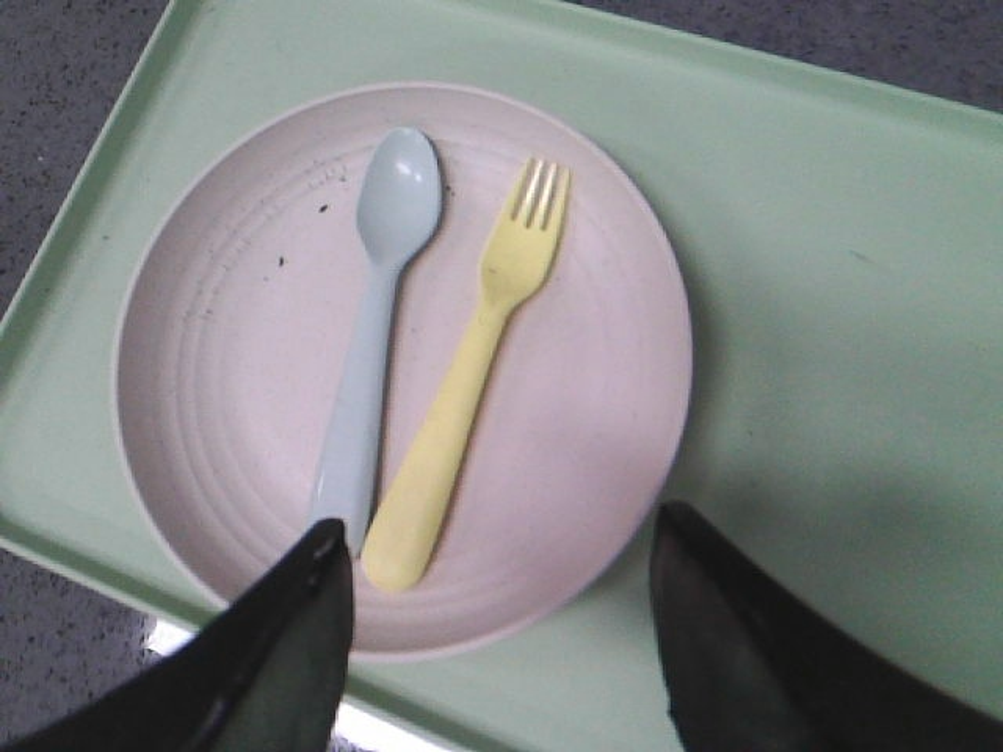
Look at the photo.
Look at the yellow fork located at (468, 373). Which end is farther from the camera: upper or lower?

Upper

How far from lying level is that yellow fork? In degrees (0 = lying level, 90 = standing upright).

1 degree

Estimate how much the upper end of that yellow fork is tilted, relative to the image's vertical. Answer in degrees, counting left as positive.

-23

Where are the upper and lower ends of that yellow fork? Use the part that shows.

(556, 164) and (378, 587)

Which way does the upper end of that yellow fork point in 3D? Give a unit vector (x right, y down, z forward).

(0.37, -0.91, 0.20)

